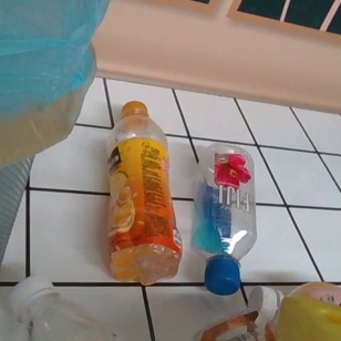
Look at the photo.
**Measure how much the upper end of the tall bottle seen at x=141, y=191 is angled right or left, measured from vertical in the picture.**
2 degrees left

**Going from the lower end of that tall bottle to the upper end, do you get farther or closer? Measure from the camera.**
Farther

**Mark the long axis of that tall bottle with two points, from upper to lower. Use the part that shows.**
x=137, y=101 and x=145, y=285

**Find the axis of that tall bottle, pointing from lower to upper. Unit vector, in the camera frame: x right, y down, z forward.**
x=-0.07, y=-0.75, z=0.66

